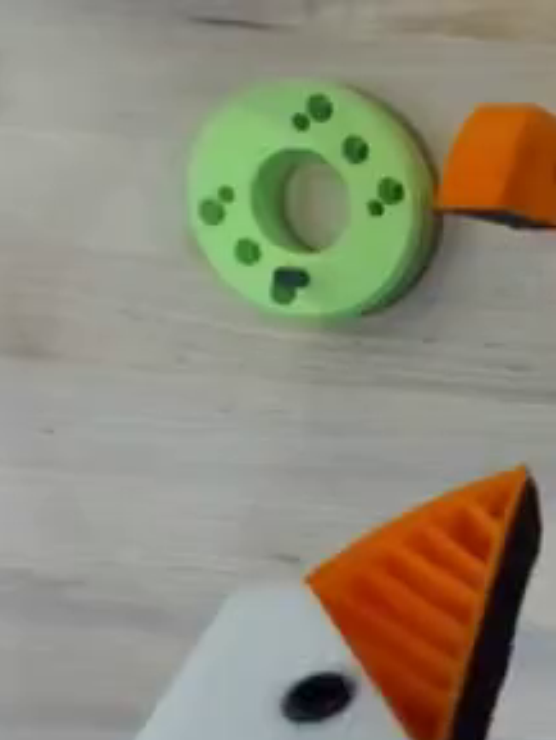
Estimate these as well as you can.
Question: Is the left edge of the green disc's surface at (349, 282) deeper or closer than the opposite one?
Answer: Deeper.

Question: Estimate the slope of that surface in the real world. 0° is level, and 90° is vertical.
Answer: 1°.

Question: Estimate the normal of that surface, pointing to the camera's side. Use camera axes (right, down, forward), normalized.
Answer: x=-0.48, y=0.10, z=-0.87

